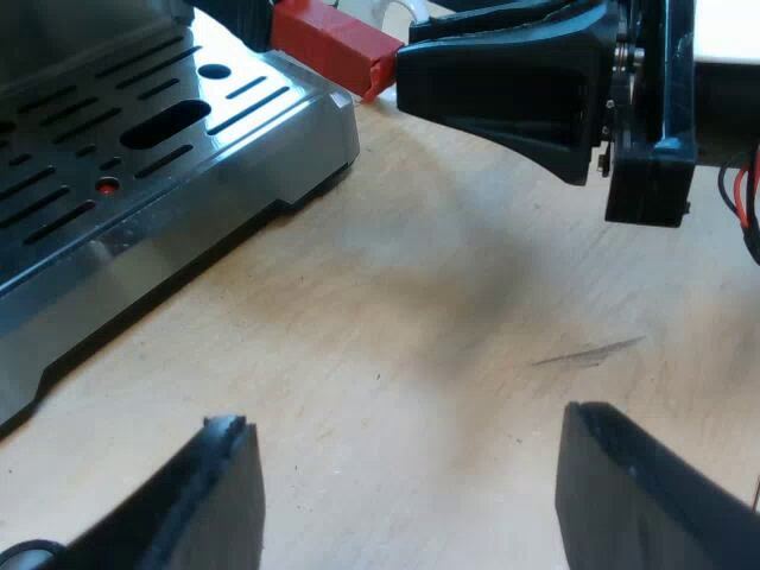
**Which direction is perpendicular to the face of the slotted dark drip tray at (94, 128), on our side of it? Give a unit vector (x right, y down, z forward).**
x=0.13, y=-0.70, z=-0.70

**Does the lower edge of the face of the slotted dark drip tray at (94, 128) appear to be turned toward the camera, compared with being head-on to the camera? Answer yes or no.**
yes

